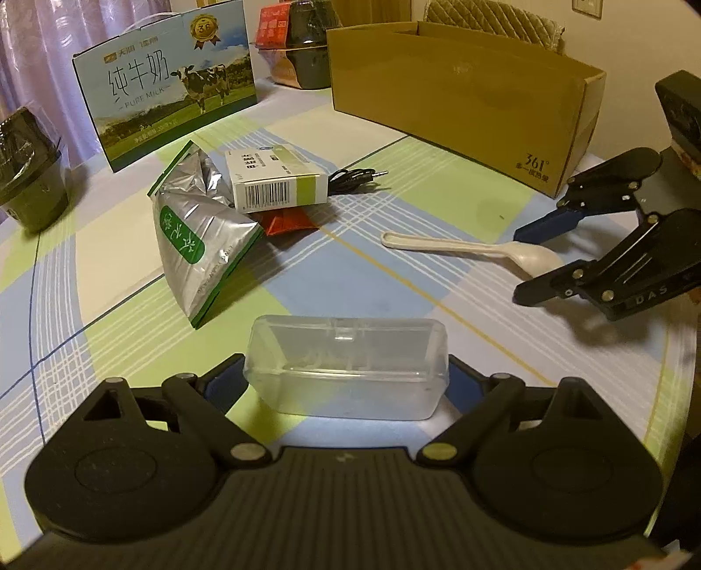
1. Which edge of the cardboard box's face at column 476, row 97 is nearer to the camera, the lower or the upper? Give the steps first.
Normal (right, down, forward): (-0.72, 0.58, -0.39)
Result: Upper
